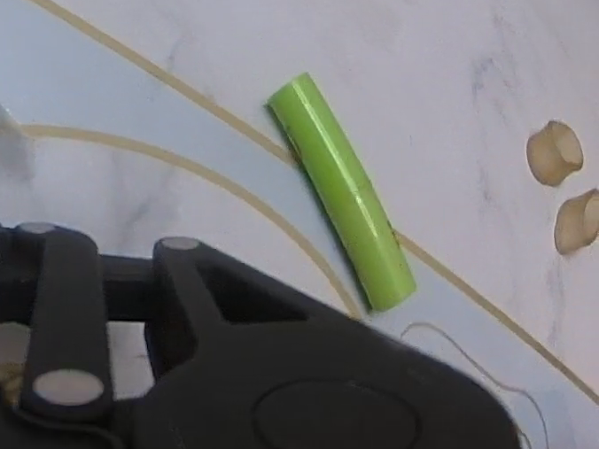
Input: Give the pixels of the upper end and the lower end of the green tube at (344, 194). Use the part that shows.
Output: (284, 84) and (395, 307)
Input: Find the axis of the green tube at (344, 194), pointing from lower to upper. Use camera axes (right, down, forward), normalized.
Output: x=-0.48, y=-0.87, z=-0.06
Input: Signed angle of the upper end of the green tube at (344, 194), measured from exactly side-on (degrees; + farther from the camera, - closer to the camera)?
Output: -3
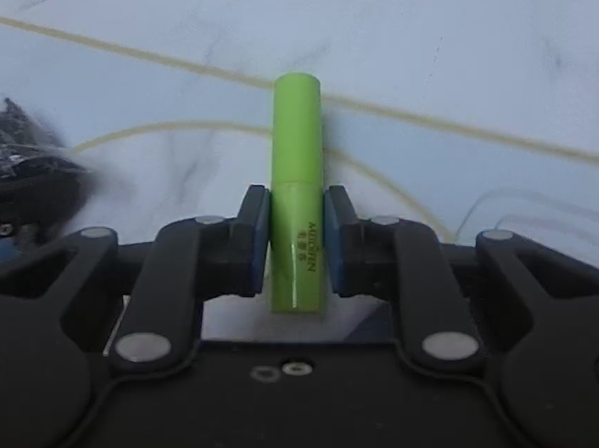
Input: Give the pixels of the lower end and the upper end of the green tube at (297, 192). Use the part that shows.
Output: (297, 311) and (296, 73)
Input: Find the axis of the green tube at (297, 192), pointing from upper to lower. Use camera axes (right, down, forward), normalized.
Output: x=0.01, y=0.97, z=-0.26
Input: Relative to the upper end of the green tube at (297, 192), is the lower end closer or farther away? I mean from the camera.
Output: Closer
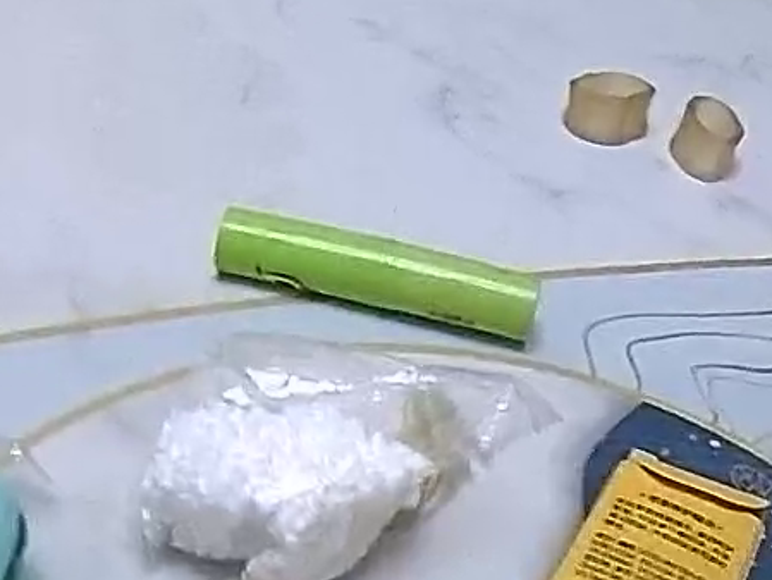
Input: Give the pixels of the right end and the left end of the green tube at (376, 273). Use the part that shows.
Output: (535, 314) and (217, 236)
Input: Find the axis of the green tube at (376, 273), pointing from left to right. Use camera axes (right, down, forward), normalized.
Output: x=0.97, y=0.25, z=-0.07
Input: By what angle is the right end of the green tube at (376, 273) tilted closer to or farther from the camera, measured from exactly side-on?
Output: Closer to the camera by 5 degrees
